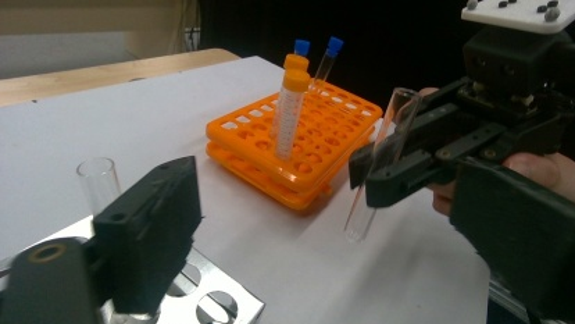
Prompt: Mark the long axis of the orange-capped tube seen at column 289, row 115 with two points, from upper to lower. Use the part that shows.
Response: column 297, row 69 and column 281, row 159

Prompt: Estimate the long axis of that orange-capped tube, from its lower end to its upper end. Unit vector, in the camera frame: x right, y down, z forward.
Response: [0.15, -0.76, -0.63]

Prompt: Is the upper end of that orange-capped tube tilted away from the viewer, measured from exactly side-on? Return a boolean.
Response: False

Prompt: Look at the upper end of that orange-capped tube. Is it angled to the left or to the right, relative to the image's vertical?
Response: Right

